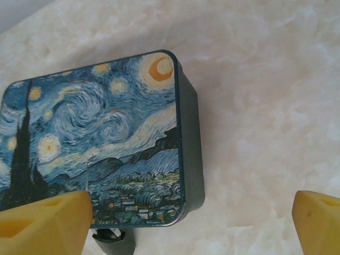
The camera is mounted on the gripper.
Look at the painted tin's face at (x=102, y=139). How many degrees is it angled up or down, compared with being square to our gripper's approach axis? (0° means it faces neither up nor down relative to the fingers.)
41 deg up
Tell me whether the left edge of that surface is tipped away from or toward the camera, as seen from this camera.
away
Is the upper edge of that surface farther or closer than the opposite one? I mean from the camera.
farther
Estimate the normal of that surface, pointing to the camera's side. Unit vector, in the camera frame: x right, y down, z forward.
(-0.34, -0.21, -0.92)
